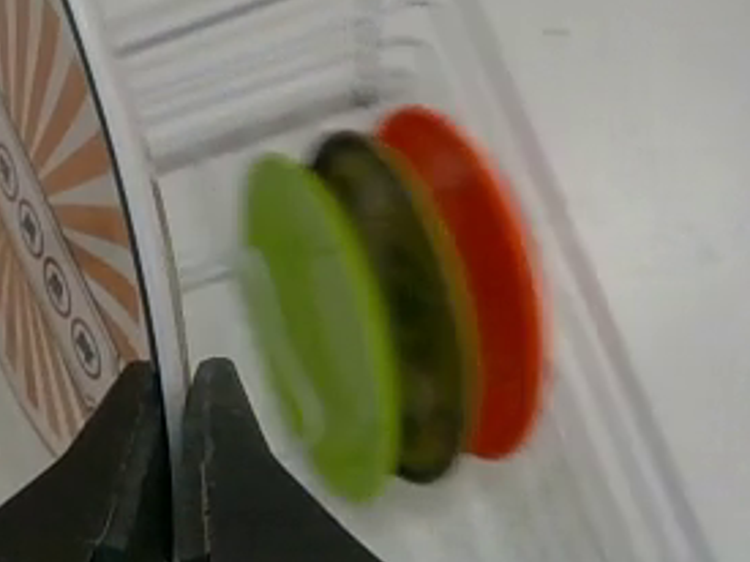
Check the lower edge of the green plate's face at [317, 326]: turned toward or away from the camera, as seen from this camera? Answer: Away from the camera.
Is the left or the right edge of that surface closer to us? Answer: The right edge.
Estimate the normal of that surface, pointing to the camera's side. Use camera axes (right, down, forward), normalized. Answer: (-0.89, 0.24, -0.39)
